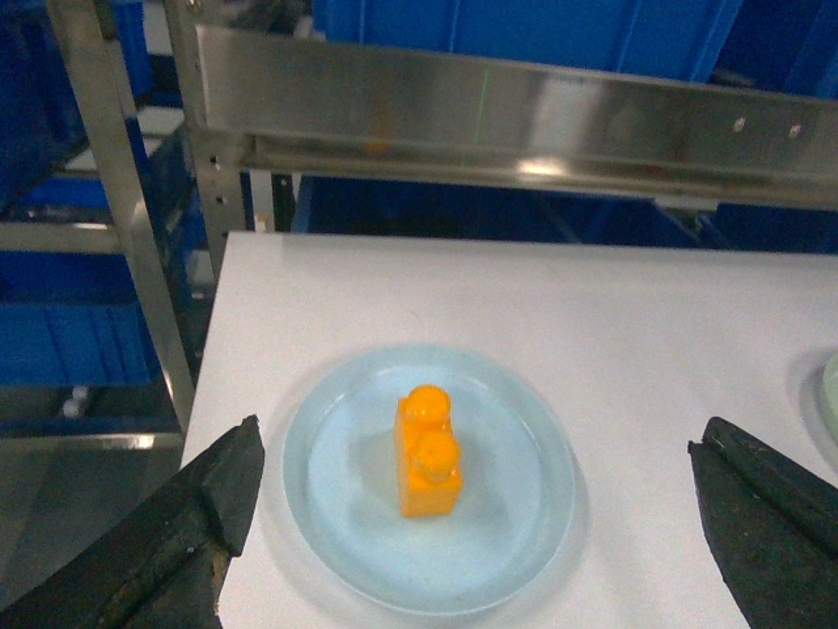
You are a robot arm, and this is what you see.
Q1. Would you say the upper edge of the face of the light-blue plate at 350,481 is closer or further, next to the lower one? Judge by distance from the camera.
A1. further

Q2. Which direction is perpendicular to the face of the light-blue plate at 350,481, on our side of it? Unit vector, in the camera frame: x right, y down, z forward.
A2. (0.13, -0.70, -0.70)

